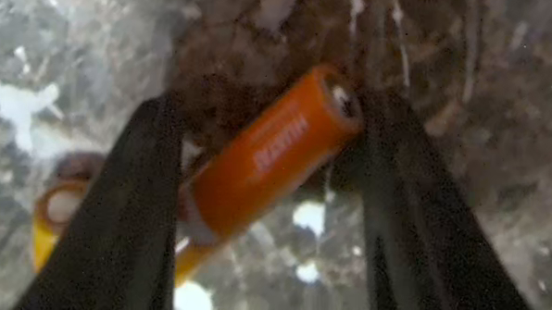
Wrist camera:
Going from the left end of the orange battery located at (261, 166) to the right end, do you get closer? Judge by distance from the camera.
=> Yes
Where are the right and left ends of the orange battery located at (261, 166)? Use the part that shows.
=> (349, 86) and (163, 254)
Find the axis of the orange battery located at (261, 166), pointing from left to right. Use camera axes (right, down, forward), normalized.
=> [0.72, -0.53, -0.45]
